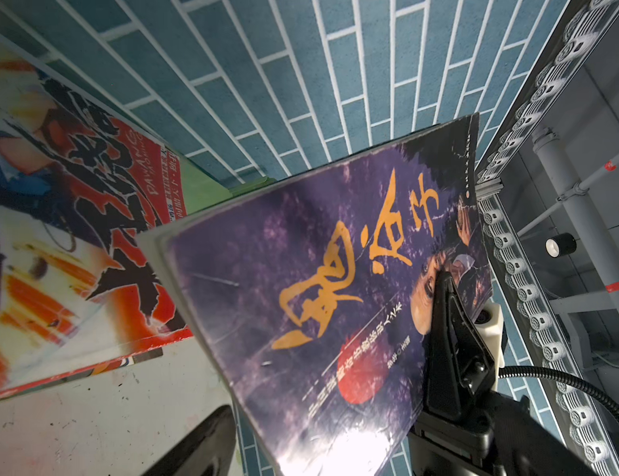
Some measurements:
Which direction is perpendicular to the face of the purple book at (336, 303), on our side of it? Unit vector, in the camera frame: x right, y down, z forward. (0.58, -0.07, -0.81)
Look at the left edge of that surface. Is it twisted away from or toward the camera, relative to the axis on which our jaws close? Toward the camera.
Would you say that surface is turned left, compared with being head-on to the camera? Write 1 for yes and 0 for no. 0
